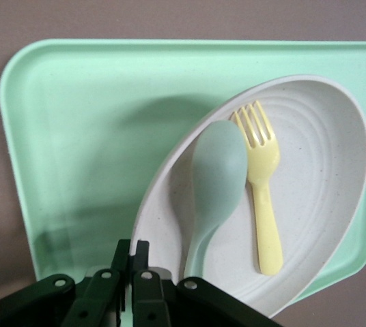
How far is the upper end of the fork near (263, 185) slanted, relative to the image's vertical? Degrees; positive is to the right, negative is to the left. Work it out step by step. Ends: upper (254, 101); lower (271, 275)
Result: -5
